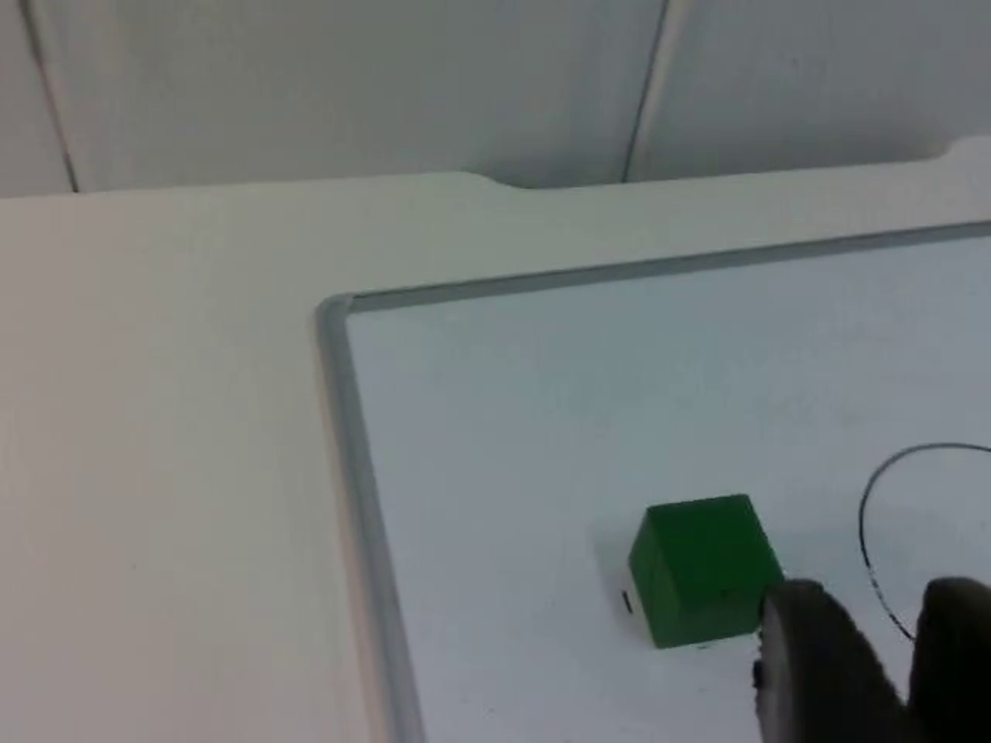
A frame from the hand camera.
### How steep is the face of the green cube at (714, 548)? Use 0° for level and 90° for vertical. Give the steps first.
Normal (right, down, forward): x=0.02, y=-0.66, z=-0.75
Up: x=0.09, y=-0.69, z=-0.72
Result: 5°.

